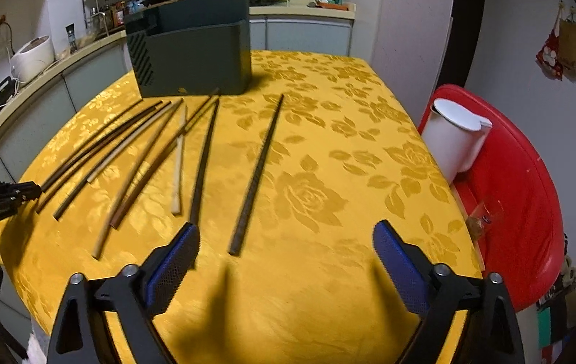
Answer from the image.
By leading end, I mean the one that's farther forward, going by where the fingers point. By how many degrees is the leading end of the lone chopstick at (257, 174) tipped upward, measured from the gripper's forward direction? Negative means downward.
28
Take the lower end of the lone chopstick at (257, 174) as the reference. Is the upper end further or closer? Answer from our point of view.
Further.
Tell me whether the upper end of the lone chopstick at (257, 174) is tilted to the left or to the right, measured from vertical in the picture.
Right.
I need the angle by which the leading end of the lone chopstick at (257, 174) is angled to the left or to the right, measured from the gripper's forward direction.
Right by 8°.
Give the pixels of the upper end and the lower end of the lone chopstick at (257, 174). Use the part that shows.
(282, 94) and (234, 256)
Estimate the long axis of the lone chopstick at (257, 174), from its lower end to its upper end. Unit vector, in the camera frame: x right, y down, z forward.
[0.12, -0.73, 0.67]
